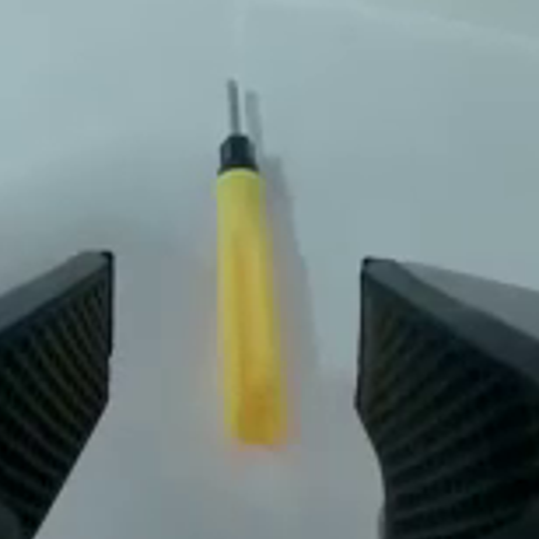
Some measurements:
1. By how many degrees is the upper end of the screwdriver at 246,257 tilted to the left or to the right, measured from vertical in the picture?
3° left
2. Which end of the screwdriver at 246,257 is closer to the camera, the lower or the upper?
lower
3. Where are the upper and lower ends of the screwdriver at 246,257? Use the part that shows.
236,81 and 257,446
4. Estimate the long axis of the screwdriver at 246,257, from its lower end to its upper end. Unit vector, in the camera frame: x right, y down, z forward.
x=-0.08, y=-0.82, z=0.56
